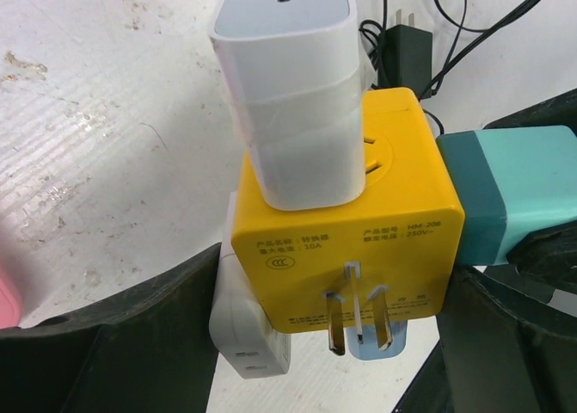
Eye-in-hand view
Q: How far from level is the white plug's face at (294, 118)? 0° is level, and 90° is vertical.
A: 43°
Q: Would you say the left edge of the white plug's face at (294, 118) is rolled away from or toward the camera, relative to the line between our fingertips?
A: toward the camera
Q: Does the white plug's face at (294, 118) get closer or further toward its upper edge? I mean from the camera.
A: closer
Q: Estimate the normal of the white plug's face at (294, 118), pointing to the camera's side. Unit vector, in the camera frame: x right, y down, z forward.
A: [0.05, 0.69, -0.72]
